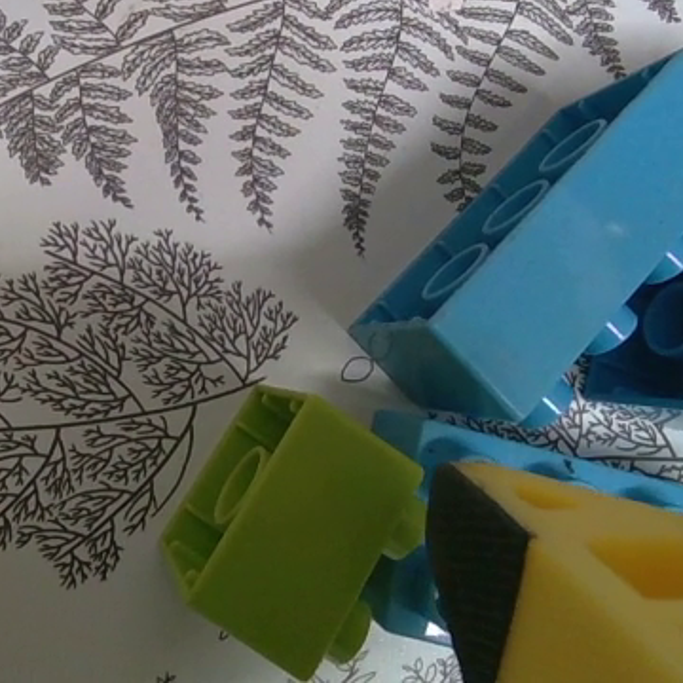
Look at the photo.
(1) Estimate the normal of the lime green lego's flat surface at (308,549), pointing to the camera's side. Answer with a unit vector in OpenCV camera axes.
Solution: x=0.32, y=-0.01, z=-0.95
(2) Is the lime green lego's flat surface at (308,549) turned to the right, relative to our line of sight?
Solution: Yes.
